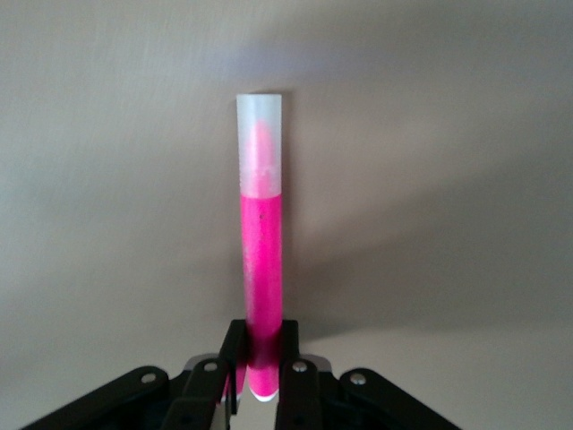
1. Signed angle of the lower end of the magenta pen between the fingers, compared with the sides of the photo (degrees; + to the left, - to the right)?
-1
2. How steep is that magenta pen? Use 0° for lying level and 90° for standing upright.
8°
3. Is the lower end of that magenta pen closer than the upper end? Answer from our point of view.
no
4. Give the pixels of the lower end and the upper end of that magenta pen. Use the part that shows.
(264, 401) and (259, 94)
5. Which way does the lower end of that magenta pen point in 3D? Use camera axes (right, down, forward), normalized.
(0.00, 0.96, 0.27)
